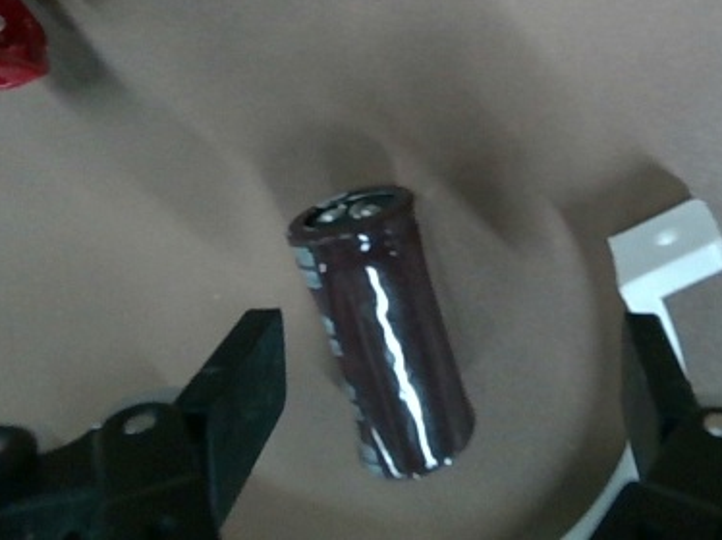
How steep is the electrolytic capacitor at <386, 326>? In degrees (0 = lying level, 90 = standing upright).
2°

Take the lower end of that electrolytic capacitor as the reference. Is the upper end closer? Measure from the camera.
Yes

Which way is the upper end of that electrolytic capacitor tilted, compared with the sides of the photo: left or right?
Left

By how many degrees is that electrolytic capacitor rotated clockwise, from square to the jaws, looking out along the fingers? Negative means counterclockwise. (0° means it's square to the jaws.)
-12

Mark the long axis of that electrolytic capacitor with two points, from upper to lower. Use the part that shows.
<348, 192> and <427, 473>

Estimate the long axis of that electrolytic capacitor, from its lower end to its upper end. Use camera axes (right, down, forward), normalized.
(-0.27, -0.89, -0.36)

